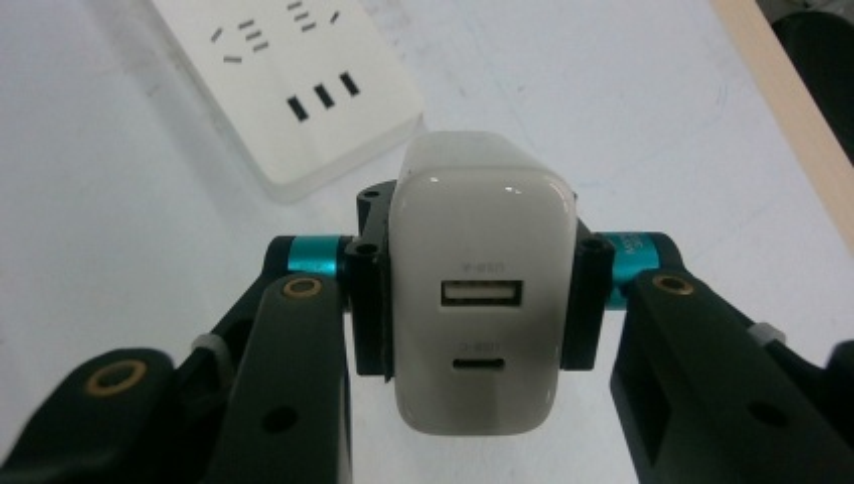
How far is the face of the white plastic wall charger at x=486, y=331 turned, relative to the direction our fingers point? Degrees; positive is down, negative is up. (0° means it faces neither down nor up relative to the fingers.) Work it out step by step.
Normal (right, down, forward): (0.00, 0.32, -0.95)
Fingers: (-0.01, -0.31, 0.95)
Result: 1

